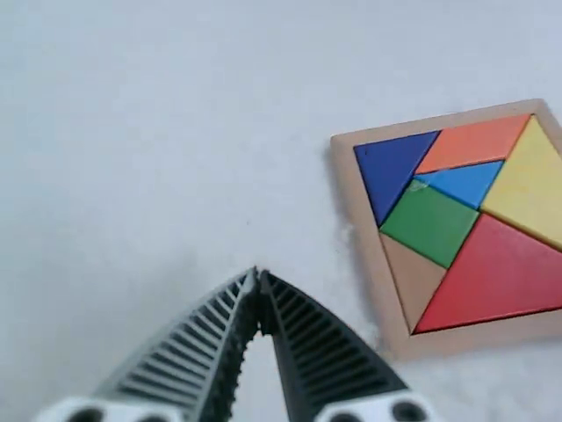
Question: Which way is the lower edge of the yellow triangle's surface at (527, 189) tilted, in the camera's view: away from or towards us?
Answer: towards

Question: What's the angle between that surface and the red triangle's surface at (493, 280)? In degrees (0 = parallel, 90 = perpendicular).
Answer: 2 deg

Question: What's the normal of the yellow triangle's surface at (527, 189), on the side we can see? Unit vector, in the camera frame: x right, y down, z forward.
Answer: x=-0.10, y=-0.45, z=-0.89

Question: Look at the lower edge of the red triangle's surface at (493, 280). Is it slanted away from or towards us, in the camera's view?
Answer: towards

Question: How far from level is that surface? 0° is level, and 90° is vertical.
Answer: 2 deg

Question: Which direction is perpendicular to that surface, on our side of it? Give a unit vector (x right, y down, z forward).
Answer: x=-0.14, y=-0.43, z=-0.89

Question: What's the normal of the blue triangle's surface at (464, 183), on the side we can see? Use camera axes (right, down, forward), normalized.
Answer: x=-0.12, y=-0.49, z=-0.86

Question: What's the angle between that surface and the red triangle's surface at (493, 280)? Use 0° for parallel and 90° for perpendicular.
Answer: 4 deg

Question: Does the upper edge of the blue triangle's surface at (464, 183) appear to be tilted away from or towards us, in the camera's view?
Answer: away

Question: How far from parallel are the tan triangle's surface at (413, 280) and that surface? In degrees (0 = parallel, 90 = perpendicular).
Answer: 4 deg

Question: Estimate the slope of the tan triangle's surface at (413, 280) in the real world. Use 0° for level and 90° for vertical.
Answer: 2 deg

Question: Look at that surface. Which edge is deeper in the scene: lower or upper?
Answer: upper

